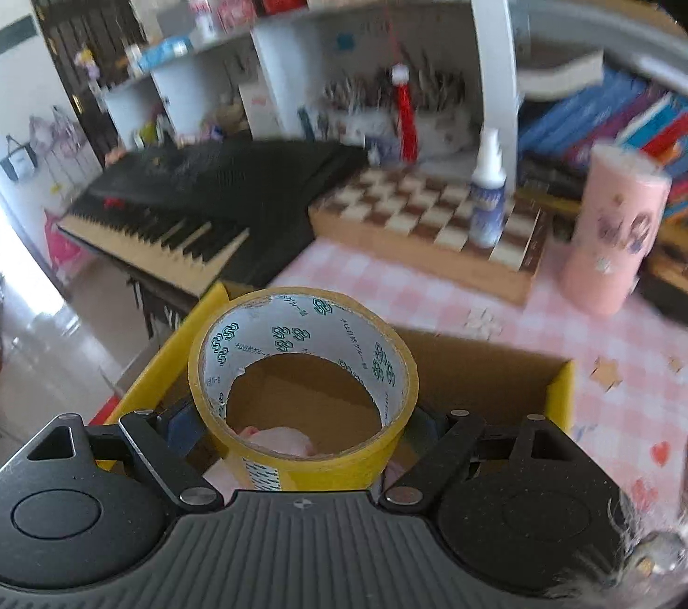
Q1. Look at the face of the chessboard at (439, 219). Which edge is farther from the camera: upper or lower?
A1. upper

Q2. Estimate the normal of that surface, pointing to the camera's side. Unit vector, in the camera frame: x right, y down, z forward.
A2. (-0.16, -0.68, -0.72)

